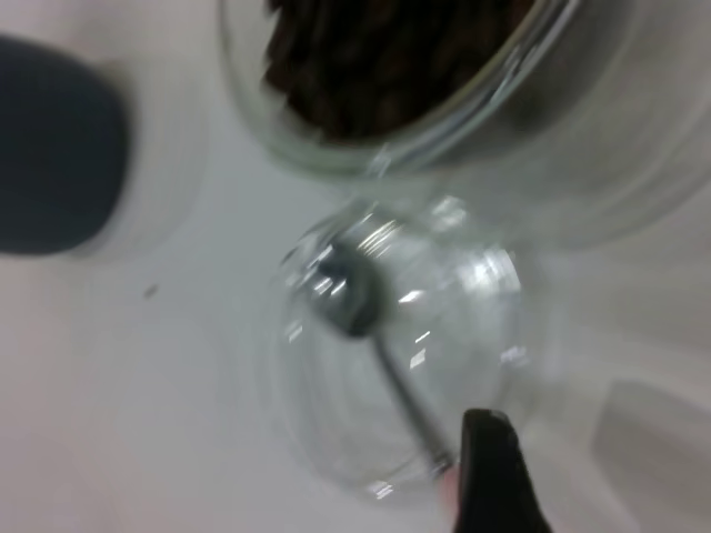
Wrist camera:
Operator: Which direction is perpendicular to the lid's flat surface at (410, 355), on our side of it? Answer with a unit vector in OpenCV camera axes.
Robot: (-0.62, -0.07, -0.78)
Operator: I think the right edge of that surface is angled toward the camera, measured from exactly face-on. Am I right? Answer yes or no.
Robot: Yes.
